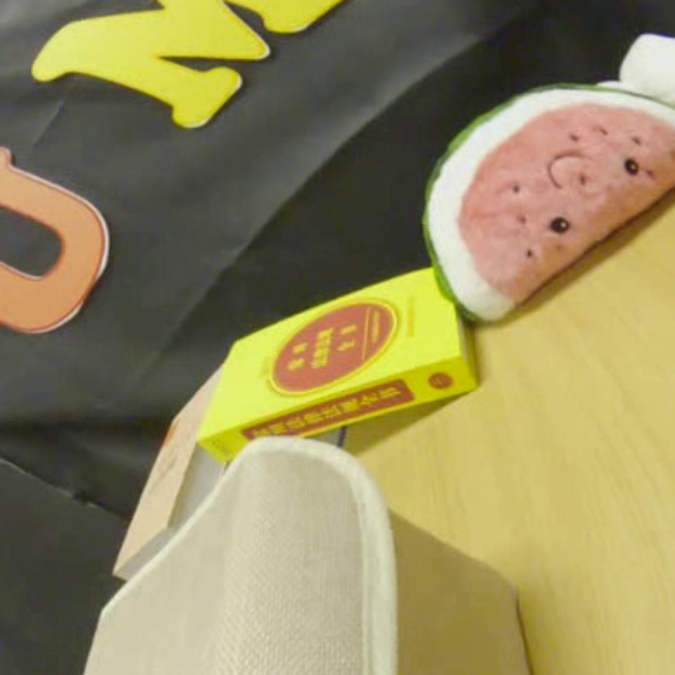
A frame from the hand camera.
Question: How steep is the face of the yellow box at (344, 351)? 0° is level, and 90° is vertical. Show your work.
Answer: Normal (right, down, forward): (-0.50, -0.70, -0.50)
Up: (-0.78, -0.56, -0.27)
Result: 23 deg.

